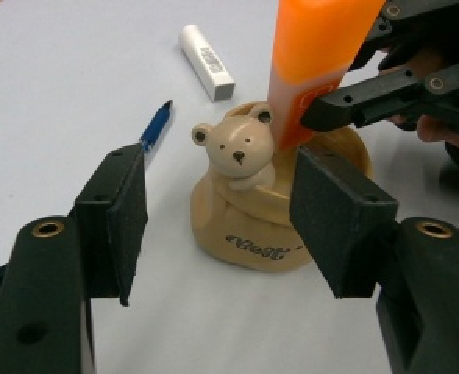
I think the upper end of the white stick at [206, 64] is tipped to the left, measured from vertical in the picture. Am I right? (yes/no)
Yes.
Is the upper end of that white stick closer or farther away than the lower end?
Farther away.
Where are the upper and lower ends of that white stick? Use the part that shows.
[182, 28] and [228, 99]
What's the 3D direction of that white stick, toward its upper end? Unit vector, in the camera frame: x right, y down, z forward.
[-0.43, -0.80, 0.43]
